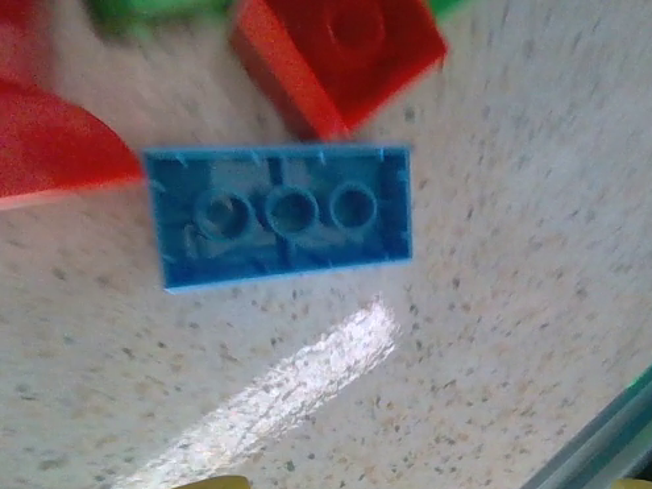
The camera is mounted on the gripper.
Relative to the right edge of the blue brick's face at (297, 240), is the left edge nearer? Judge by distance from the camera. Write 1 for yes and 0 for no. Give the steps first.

Normal (right, down, forward): x=0.28, y=0.08, z=-0.96
Result: 1

